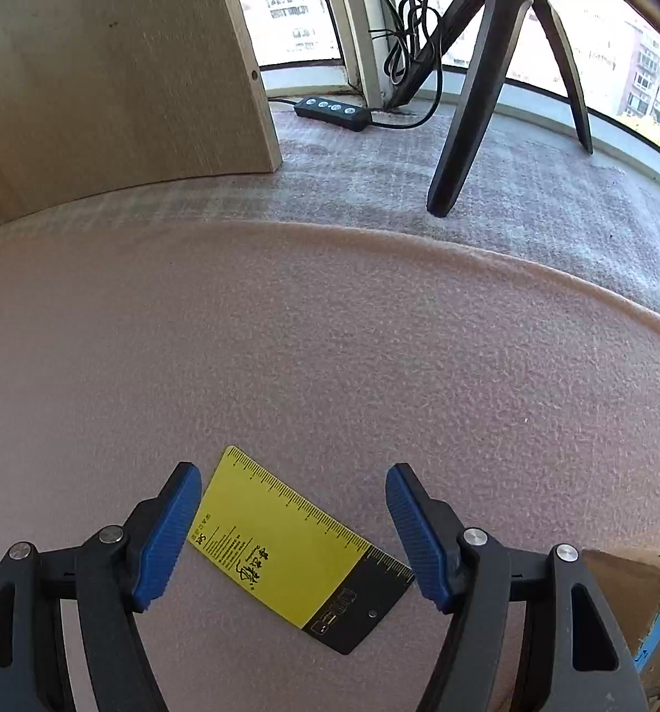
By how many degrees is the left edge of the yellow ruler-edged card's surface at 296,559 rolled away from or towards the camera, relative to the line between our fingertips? 15 degrees away from the camera
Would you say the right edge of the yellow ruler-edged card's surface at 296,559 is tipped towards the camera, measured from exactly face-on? yes
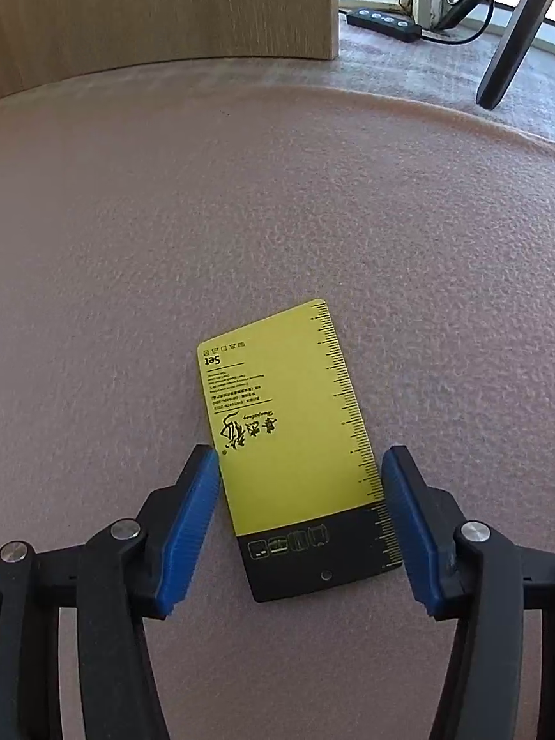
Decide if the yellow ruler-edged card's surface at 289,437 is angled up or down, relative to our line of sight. up
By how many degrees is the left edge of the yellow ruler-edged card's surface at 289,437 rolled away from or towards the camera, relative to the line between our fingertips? 7 degrees away from the camera
